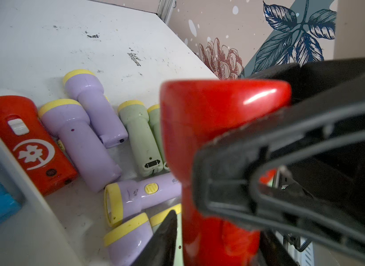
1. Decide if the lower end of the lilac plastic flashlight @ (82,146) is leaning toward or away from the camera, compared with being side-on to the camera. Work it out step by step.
Ends: lower (108,184); upper (51,101)
Axis, upper to lower (right, down, forward): x=0.60, y=0.79, z=-0.15
Result: Toward.
